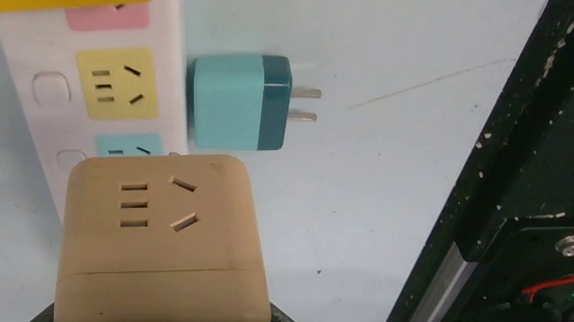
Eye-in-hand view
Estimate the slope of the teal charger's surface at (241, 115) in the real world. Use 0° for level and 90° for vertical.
3 degrees.
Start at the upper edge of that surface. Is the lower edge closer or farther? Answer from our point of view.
Farther.
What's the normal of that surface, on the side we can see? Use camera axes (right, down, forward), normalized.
[0.10, 0.56, -0.82]
